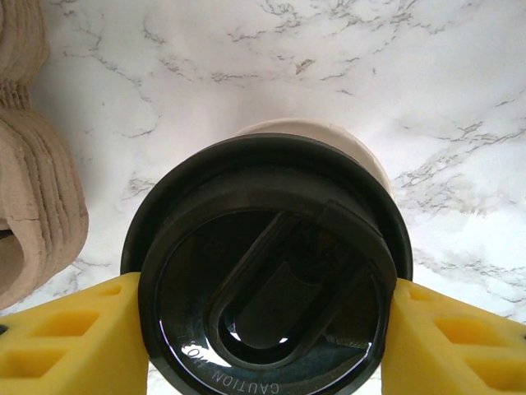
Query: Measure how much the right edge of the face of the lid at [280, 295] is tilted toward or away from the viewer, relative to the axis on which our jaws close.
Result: 1° toward the viewer
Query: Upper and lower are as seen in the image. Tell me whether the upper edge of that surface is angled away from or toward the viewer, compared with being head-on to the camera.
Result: toward the viewer
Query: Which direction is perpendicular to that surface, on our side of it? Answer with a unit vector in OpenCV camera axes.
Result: (-0.03, 0.26, -0.97)
